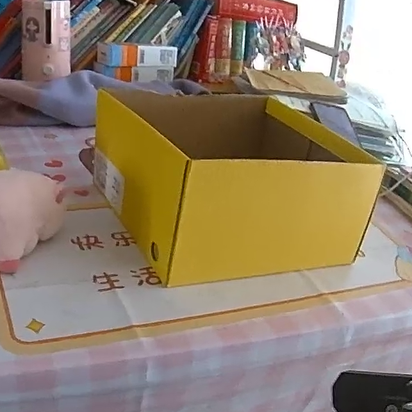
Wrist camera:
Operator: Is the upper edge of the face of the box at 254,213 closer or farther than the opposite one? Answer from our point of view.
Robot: closer
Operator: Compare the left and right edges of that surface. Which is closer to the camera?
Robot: left
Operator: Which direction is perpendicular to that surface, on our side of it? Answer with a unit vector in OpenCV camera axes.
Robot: (0.47, 0.48, -0.75)
